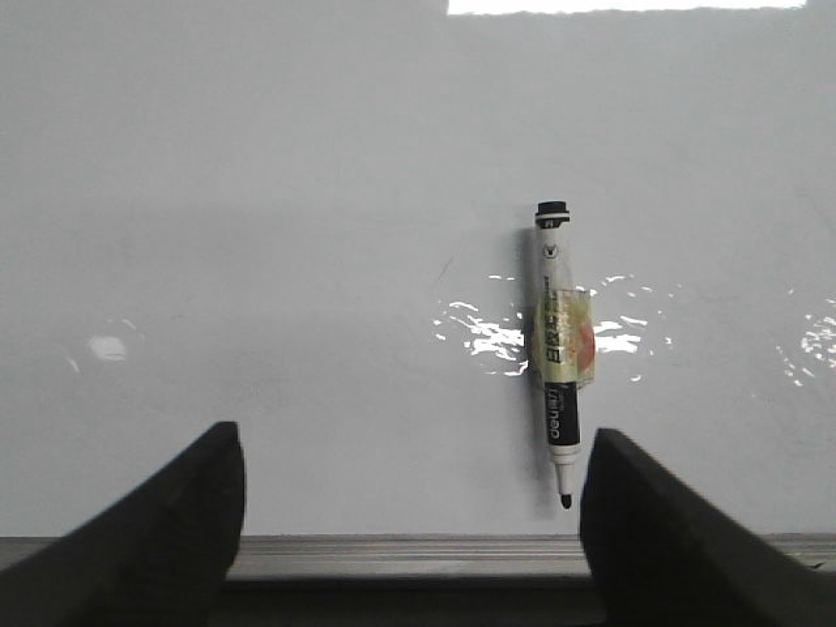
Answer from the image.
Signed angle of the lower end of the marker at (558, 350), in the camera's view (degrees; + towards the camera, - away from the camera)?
-4
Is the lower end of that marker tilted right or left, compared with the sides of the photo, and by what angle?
3° right
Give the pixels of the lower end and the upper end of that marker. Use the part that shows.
(567, 508) and (550, 201)
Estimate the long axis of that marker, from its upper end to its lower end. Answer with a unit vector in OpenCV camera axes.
[0.04, 1.00, 0.01]
